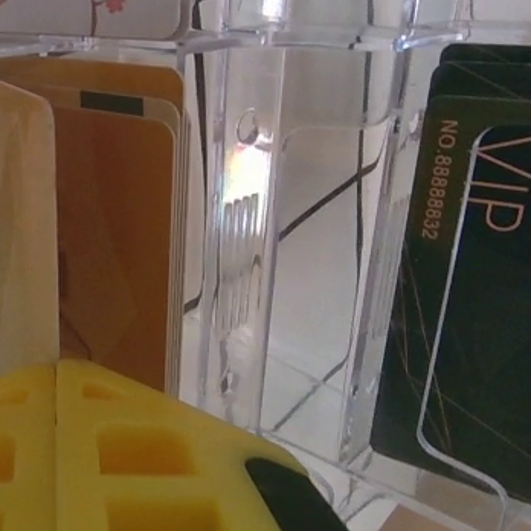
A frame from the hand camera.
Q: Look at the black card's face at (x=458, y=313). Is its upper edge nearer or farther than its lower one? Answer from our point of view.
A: nearer
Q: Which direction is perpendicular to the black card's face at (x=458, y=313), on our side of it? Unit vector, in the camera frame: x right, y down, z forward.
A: (-0.32, 0.31, -0.90)
